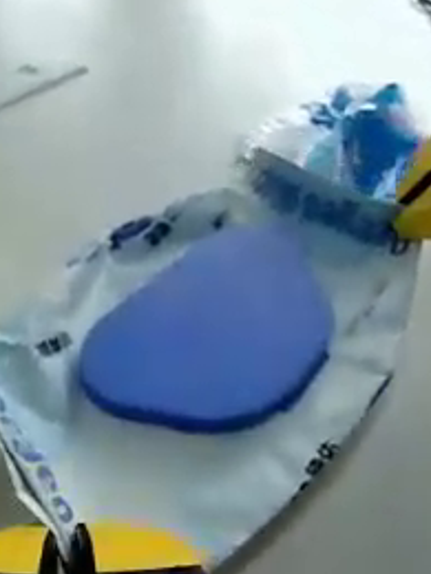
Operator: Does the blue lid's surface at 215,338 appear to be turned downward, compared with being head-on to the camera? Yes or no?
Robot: No
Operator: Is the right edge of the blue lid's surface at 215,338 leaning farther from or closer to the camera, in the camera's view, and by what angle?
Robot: 11° farther
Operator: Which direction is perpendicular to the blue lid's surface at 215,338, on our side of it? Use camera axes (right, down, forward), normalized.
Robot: (0.14, -0.69, -0.71)
